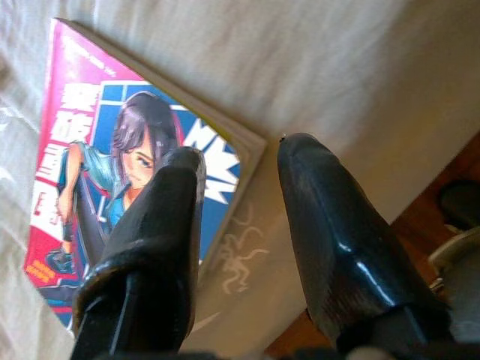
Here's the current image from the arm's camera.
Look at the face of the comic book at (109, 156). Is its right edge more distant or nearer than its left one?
Nearer.
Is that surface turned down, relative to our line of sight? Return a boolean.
True
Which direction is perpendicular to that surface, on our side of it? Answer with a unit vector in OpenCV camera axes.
(-0.48, 0.20, -0.86)
